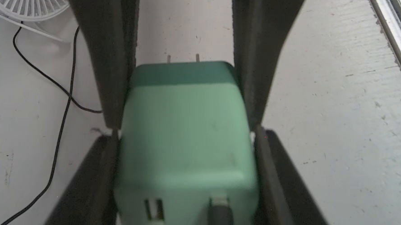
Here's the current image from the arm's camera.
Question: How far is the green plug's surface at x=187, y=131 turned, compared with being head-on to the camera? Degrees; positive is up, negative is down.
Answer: 28

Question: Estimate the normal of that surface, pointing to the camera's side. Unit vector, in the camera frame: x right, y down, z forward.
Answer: x=0.01, y=-0.51, z=-0.86

